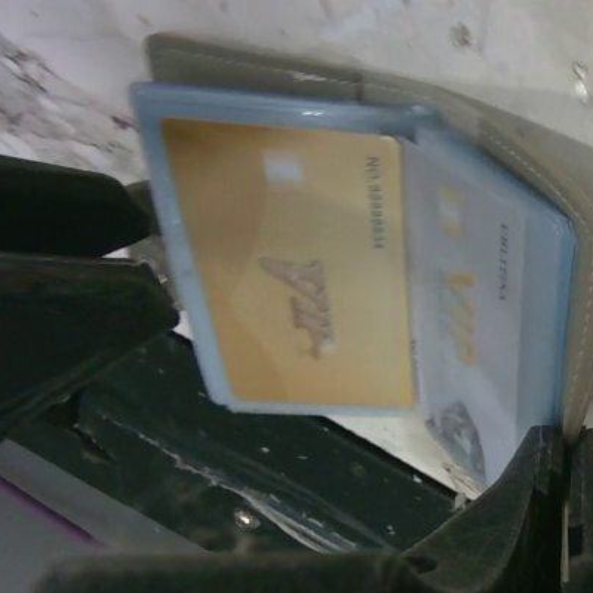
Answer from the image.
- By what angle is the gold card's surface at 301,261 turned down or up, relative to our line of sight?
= 28° down
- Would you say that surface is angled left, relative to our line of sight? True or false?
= true
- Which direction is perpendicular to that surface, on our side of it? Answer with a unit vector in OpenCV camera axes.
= [-0.27, 0.49, -0.83]
